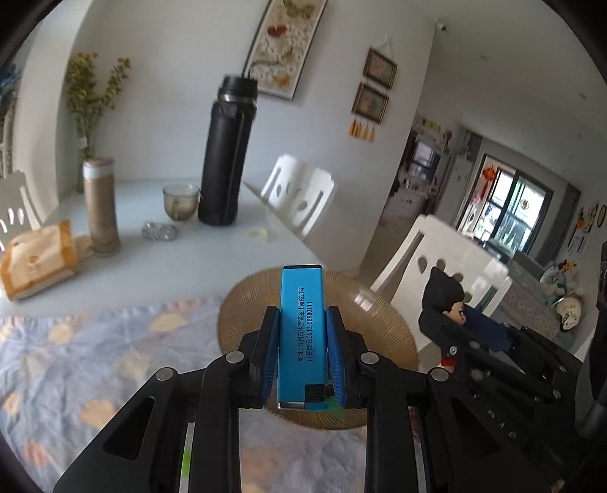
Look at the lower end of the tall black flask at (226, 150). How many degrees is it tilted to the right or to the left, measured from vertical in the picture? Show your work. Ends: lower (217, 225); upper (242, 76)
Result: to the left by 10 degrees
